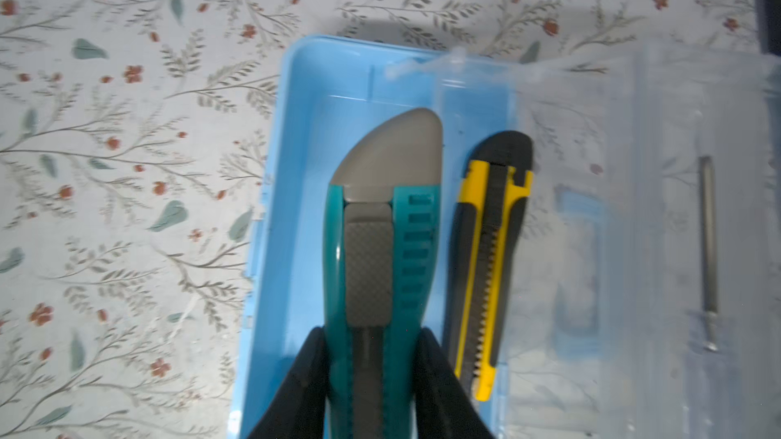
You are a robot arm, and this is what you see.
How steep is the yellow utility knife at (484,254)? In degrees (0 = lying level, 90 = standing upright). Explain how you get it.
Ends: upper (503,130); lower (462,393)
Axis, lower to upper (right, down, forward): [0.19, -0.98, -0.03]
Up: [0.10, 0.00, -0.99]
Result: 2°
